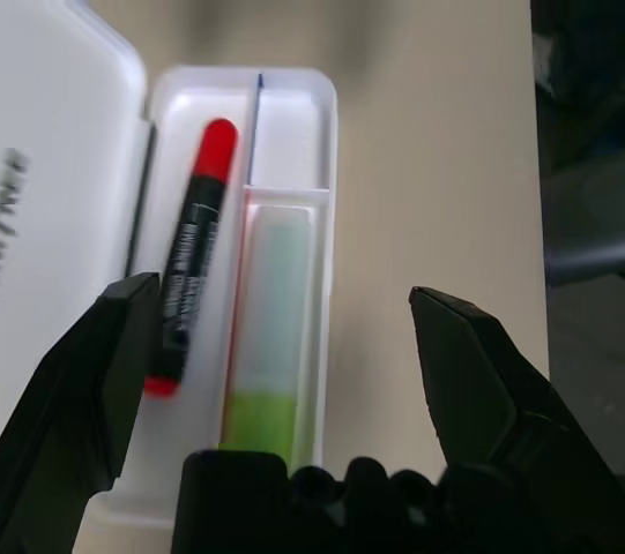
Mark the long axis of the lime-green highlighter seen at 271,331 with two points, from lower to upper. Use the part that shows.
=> 258,463 and 282,207
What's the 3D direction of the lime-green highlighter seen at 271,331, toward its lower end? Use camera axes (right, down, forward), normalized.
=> [-0.05, 0.91, -0.41]
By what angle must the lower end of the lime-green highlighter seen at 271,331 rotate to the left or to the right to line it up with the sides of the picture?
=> Turn it right by 5 deg.
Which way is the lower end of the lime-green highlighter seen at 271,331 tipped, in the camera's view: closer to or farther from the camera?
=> Closer.
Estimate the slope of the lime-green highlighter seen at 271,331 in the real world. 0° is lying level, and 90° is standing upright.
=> 7 deg.
